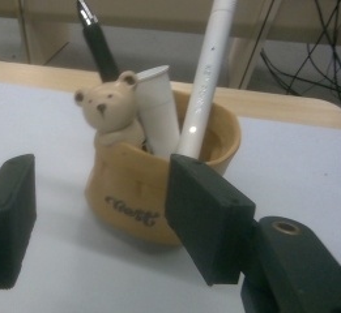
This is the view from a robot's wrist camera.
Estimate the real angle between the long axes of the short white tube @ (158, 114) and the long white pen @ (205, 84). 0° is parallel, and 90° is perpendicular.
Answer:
29°
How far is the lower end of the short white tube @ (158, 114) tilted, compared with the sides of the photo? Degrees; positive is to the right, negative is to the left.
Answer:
10
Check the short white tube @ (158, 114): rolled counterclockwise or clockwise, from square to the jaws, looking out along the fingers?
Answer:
counterclockwise
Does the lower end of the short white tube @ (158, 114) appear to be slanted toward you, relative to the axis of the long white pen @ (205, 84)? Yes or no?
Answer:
no
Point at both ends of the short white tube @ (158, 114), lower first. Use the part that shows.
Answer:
(166, 158) and (150, 68)
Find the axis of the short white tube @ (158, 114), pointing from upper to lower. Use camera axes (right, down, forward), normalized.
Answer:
[0.16, 0.96, 0.24]
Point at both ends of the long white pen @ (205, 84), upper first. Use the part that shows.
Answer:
(225, 0) and (187, 156)
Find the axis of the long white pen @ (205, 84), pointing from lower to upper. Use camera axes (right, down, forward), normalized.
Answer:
[0.23, -0.97, 0.09]
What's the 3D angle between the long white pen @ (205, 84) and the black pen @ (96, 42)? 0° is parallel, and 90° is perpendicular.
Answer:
38°
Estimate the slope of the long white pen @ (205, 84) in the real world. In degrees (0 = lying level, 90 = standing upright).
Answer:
44°
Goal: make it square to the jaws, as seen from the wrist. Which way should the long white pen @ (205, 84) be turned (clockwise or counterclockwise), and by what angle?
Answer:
turn it counterclockwise by 14°
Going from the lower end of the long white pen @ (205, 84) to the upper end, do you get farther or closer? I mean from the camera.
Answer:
farther
